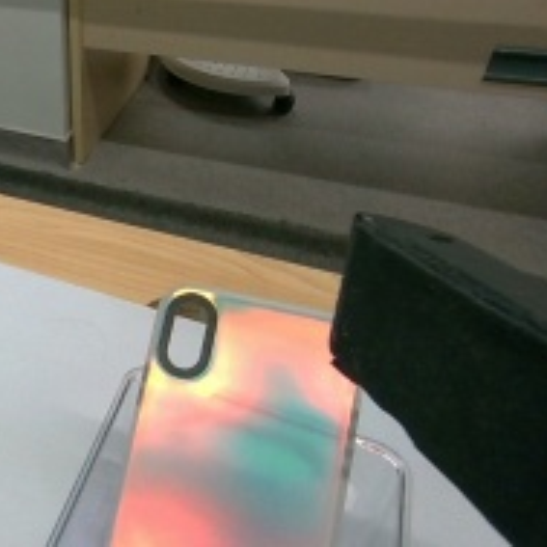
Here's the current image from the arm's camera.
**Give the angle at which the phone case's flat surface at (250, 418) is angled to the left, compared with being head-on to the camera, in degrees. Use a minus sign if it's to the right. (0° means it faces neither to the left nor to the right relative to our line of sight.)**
-2

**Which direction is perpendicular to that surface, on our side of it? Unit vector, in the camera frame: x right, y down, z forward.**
(0.07, -0.18, -0.98)

